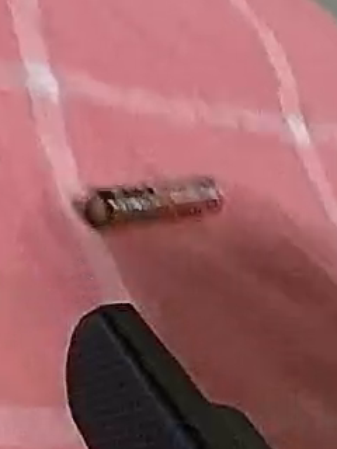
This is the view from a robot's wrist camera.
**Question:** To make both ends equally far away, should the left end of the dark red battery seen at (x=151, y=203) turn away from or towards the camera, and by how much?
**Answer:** Turn it away from the camera by 44 degrees

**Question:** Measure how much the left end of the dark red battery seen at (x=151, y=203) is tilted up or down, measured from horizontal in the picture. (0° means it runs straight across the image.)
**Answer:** Down by 7 degrees

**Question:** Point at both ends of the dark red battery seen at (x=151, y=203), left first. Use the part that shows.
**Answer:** (x=79, y=212) and (x=222, y=193)

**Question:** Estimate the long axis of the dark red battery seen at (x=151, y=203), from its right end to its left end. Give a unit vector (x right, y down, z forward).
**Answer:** x=-0.71, y=0.09, z=-0.70

